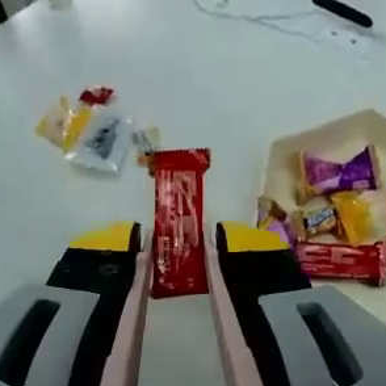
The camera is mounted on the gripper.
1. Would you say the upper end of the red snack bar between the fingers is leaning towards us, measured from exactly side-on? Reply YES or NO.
NO
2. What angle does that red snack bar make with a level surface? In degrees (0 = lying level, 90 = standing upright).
1 degree.
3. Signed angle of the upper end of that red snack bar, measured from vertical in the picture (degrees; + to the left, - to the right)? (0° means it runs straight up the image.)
1
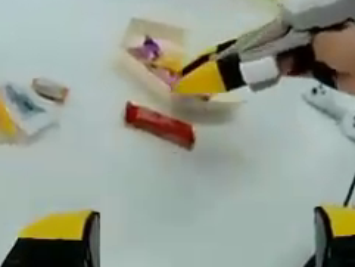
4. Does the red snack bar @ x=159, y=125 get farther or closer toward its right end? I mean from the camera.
Farther.
